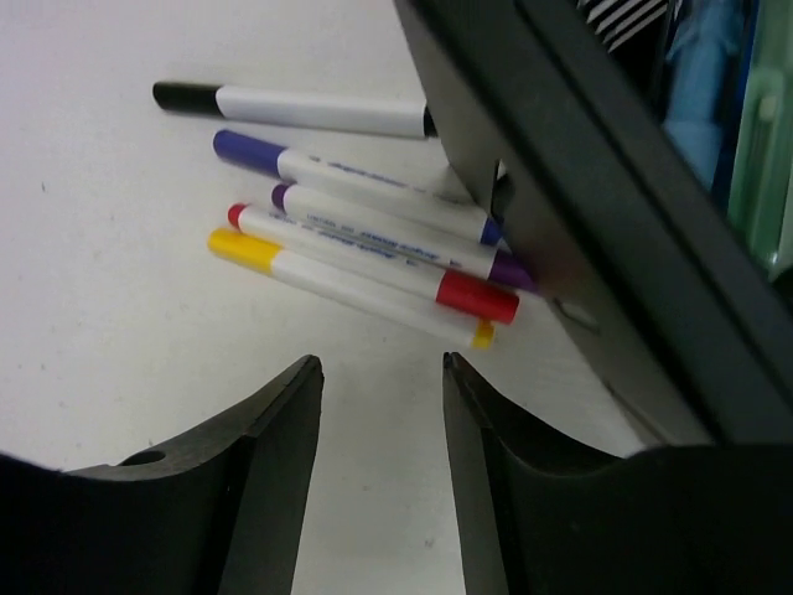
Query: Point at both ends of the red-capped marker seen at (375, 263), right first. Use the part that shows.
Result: (516, 311) and (228, 213)
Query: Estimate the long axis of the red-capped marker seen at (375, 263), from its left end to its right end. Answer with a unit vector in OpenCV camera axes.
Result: x=0.93, y=0.33, z=-0.15
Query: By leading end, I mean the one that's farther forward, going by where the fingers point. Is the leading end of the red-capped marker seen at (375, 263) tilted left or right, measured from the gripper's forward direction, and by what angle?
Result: left by 70 degrees
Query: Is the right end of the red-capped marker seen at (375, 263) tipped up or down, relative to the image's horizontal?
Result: down
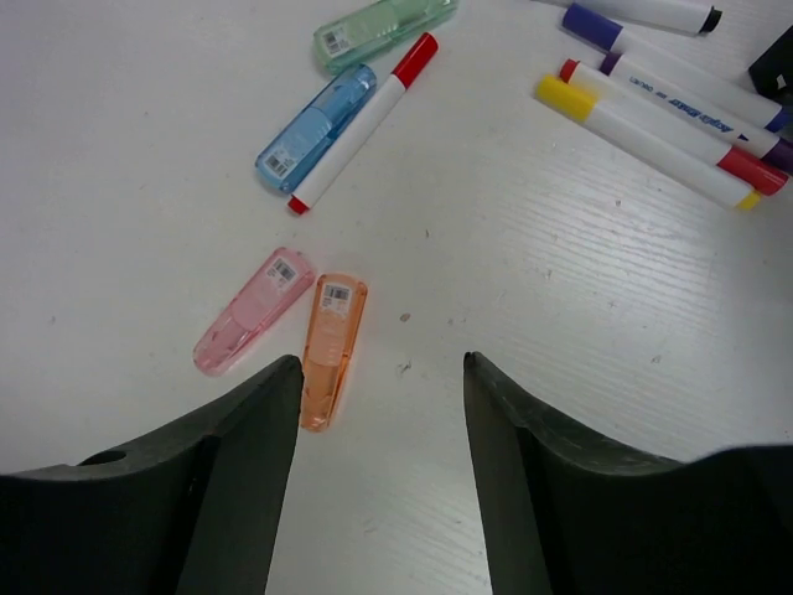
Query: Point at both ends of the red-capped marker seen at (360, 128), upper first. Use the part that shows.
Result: (433, 37) and (293, 212)
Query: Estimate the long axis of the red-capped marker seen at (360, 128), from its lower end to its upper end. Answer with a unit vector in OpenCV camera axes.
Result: x=0.62, y=-0.78, z=0.00
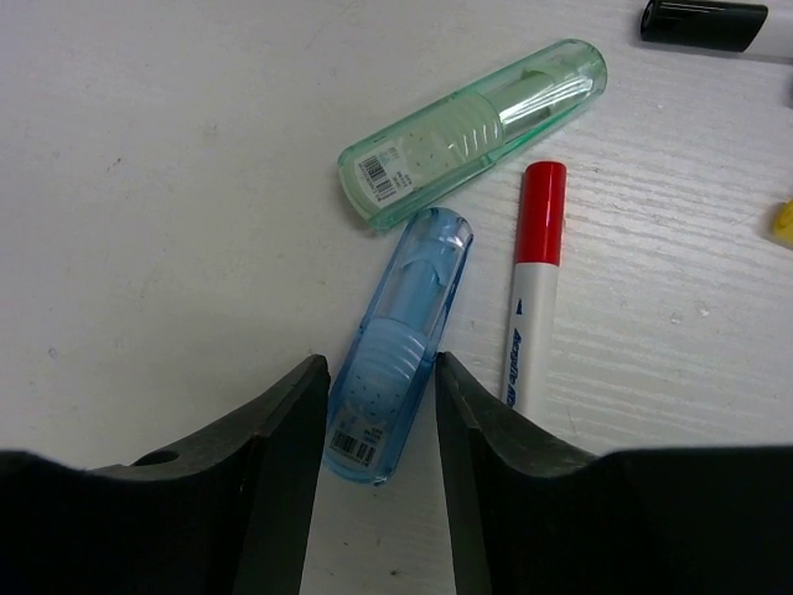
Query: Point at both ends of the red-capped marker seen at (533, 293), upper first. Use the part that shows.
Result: (545, 161) and (520, 422)
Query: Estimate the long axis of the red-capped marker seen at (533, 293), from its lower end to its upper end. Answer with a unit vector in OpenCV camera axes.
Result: x=0.08, y=-1.00, z=-0.06
